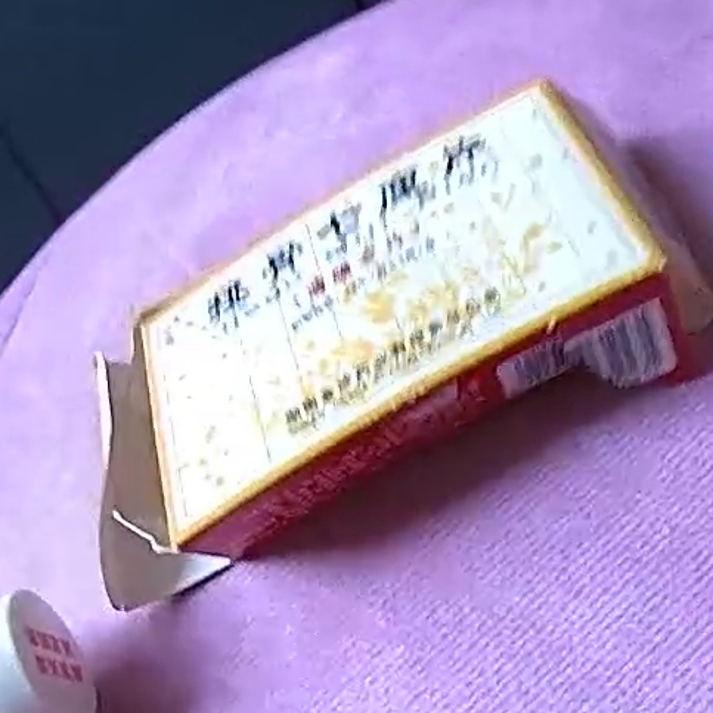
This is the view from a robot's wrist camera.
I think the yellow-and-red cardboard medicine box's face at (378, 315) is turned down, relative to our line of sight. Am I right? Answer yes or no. No.
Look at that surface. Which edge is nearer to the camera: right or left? Right.
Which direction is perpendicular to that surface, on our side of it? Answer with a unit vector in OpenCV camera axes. x=-0.43, y=-0.54, z=-0.73
